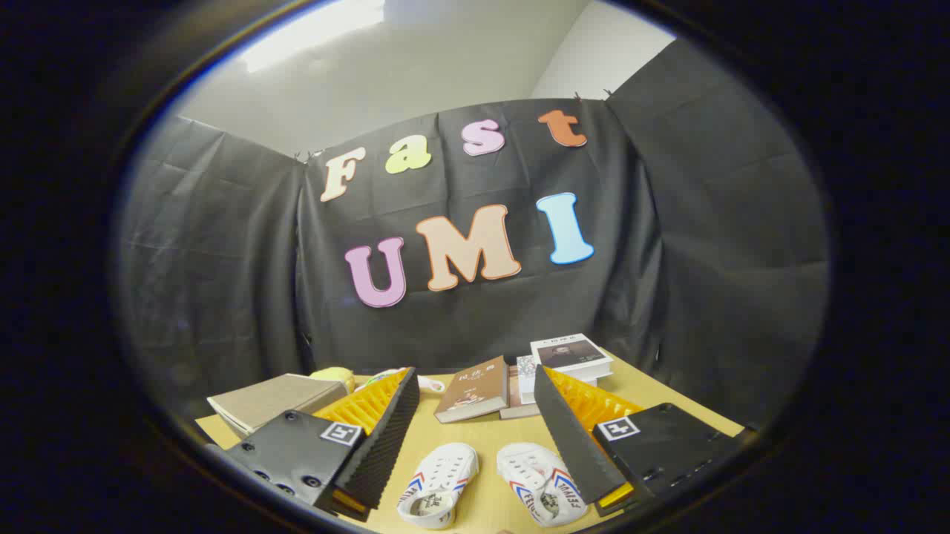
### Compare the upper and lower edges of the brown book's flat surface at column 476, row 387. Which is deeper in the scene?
upper

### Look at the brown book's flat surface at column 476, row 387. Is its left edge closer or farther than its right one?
farther

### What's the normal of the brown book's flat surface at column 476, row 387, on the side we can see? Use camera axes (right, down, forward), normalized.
[-0.46, -0.89, 0.07]

